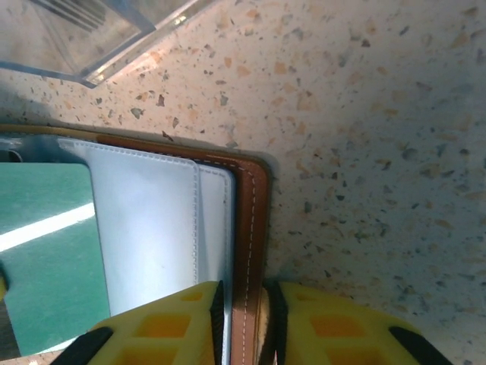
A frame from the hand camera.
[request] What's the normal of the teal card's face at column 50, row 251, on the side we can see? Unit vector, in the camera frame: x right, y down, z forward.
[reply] [0.25, 0.33, -0.91]
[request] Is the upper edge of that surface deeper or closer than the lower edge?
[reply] Closer.
